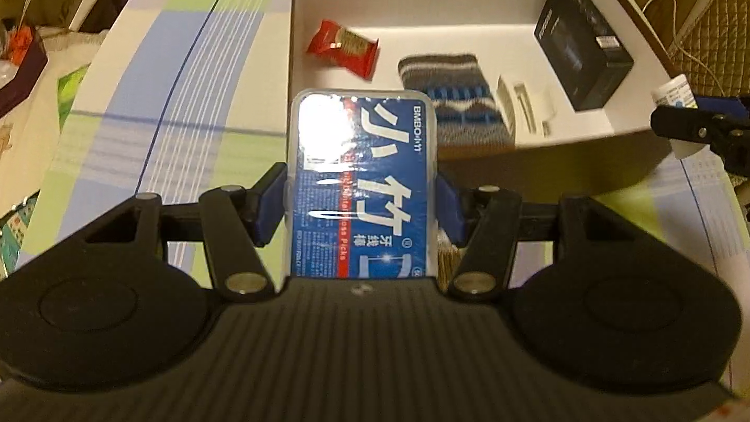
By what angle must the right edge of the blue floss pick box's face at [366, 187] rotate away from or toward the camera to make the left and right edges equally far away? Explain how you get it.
Normal (right, down, forward): [0.06, -0.07, -1.00]
Result: Turn it 2° toward the camera.
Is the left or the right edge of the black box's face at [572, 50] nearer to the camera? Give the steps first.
Normal (right, down, forward): [-0.98, 0.12, -0.12]
Result: Right.
